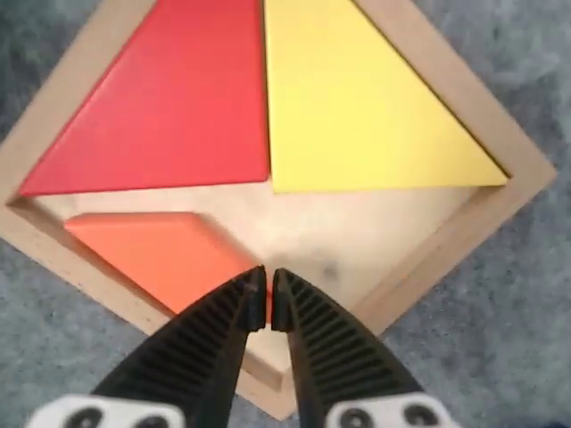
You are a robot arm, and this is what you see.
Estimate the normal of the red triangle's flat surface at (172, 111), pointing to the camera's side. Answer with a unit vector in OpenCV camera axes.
[0.05, 0.32, -0.94]
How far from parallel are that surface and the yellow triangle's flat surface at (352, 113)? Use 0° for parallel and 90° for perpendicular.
1°
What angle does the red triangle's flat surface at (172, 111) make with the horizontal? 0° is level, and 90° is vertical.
1°
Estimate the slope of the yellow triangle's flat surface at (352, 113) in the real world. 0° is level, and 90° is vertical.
1°
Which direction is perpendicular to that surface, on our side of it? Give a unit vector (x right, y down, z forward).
[0.06, 0.34, -0.94]
